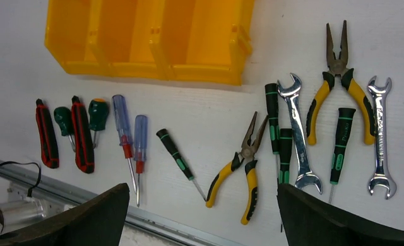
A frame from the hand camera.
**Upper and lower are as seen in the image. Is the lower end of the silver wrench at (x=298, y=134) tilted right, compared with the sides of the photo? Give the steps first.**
Ends: lower (x=310, y=195); upper (x=286, y=74)
Result: Yes.

